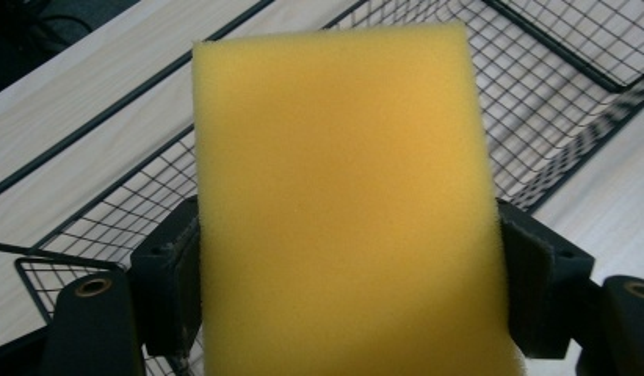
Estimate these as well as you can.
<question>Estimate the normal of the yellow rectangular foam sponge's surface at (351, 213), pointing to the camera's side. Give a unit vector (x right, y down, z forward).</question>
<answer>[0.05, -0.10, -0.99]</answer>
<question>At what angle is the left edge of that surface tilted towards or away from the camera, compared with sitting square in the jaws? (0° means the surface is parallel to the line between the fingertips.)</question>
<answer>1° towards the camera</answer>
